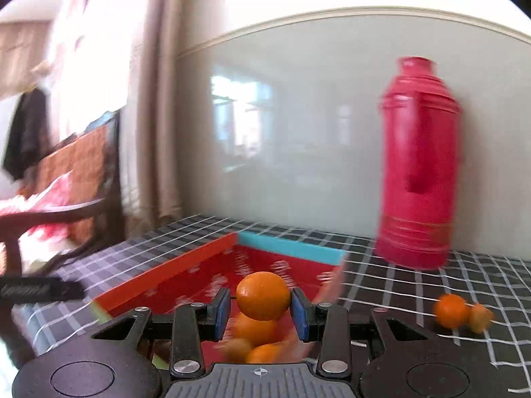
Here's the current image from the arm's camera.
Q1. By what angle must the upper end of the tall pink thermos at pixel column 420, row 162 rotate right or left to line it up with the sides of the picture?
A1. 0 deg

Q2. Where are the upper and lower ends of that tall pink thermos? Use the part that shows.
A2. column 411, row 56 and column 409, row 268

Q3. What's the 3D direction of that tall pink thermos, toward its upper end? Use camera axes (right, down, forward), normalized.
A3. x=-0.07, y=-0.98, z=-0.20

